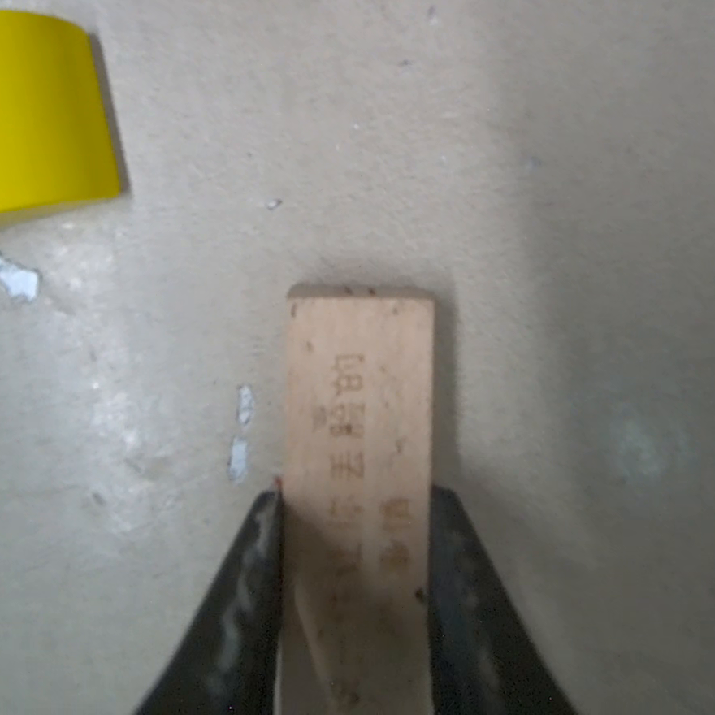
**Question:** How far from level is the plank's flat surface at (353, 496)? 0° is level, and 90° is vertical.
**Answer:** 3 degrees

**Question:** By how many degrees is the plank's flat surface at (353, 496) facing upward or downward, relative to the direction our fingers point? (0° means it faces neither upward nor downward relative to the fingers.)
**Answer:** Up by 28 degrees

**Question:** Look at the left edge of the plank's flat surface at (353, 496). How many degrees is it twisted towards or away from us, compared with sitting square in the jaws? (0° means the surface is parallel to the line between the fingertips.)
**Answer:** 0 degrees

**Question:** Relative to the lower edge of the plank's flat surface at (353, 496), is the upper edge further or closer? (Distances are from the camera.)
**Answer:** Closer

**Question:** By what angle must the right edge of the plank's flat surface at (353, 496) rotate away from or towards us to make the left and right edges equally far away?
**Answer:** Turn it towards us by 1 degree

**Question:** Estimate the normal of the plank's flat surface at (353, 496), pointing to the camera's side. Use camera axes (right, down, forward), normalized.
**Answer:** x=0.02, y=0.20, z=-0.98

